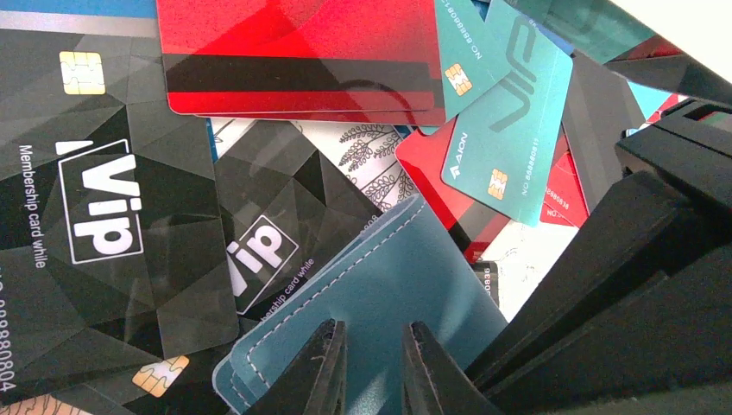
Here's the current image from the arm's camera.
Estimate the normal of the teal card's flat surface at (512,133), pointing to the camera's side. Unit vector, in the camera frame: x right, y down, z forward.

(0.45, -0.06, -0.89)

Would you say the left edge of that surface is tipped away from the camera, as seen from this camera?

no

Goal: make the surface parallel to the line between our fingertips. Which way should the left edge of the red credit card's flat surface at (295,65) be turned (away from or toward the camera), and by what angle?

turn it away from the camera by 24 degrees

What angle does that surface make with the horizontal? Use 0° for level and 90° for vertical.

3 degrees

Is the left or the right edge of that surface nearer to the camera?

left

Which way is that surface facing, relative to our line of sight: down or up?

up

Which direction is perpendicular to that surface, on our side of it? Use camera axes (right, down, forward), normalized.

(0.39, -0.10, -0.92)

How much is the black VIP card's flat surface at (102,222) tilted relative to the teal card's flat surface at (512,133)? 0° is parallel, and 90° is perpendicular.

3 degrees

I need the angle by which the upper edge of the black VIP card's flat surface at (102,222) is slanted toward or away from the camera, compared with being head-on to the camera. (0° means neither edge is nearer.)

away by 4 degrees

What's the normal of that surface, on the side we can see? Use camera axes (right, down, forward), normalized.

(0.43, -0.10, -0.90)

